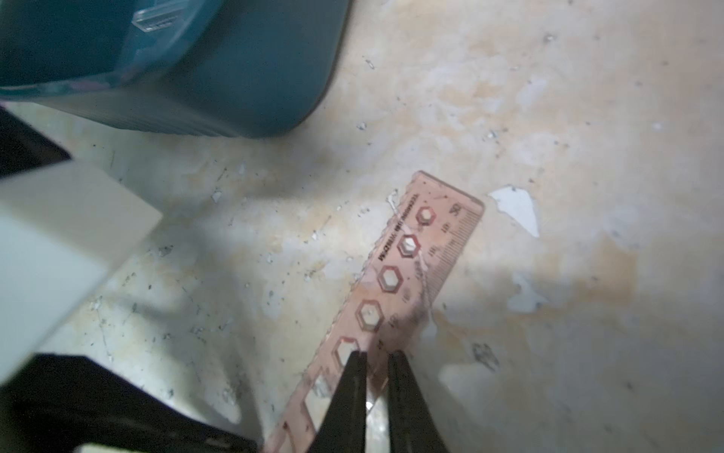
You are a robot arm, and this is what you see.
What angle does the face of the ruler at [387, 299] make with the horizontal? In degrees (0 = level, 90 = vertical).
0°
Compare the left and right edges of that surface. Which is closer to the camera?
the right edge
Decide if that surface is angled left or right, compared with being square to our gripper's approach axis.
left
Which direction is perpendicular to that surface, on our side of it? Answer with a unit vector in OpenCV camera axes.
x=-0.40, y=-0.14, z=-0.91
